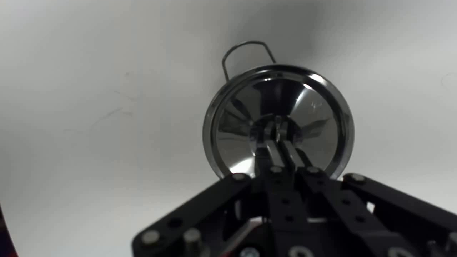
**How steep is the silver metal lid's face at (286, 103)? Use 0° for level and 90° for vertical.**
3°

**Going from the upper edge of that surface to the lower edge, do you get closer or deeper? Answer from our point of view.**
deeper

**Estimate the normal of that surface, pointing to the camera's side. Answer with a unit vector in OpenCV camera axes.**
[-0.13, 0.24, -0.96]

